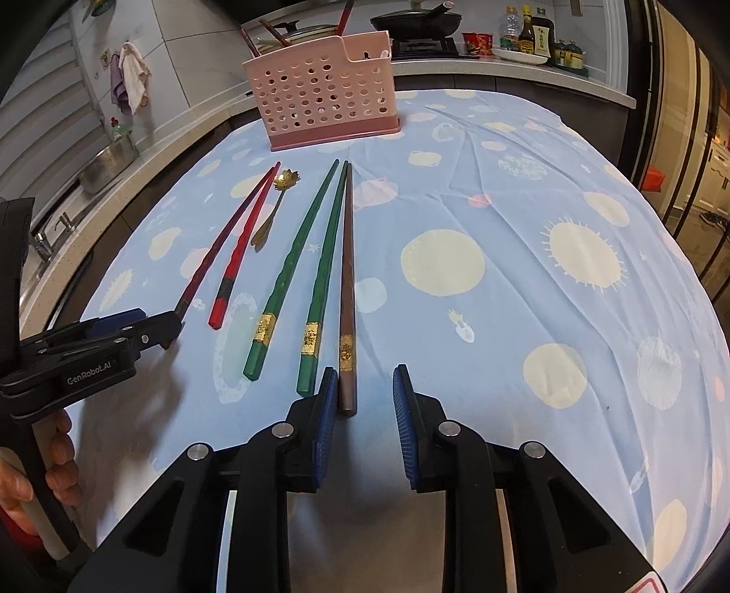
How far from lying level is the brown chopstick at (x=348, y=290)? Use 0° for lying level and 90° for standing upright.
0 deg

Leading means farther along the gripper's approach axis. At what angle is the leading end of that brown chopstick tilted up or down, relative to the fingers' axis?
38 deg up

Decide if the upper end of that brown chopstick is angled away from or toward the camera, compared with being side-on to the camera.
away from the camera

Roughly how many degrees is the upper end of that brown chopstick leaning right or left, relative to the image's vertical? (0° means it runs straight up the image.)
0 deg

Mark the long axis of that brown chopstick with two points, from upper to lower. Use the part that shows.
(x=350, y=163) and (x=348, y=417)

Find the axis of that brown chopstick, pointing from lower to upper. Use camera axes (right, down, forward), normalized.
[-0.03, -0.78, 0.63]

